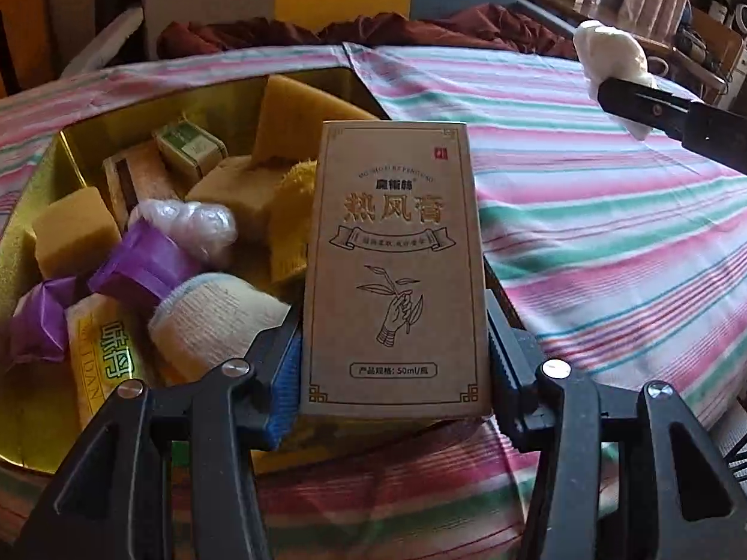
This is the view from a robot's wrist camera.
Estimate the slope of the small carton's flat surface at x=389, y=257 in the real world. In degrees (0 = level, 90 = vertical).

22°

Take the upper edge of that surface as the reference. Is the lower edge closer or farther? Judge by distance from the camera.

Closer

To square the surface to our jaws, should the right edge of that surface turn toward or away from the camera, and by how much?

0°

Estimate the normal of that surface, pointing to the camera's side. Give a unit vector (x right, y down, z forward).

[-0.03, -0.24, -0.97]

